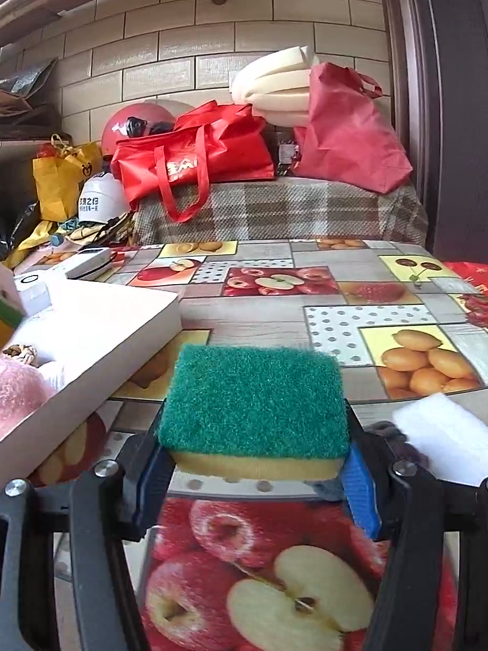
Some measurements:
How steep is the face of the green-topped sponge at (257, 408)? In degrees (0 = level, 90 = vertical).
19°

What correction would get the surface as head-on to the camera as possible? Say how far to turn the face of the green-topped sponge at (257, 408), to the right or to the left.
Turn it right by 1°

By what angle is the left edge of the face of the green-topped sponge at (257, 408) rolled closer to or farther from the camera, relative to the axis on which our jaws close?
Farther by 1°

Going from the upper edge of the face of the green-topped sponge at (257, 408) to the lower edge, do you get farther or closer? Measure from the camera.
Closer

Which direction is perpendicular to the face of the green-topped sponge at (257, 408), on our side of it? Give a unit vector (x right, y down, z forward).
[-0.05, -0.68, -0.73]

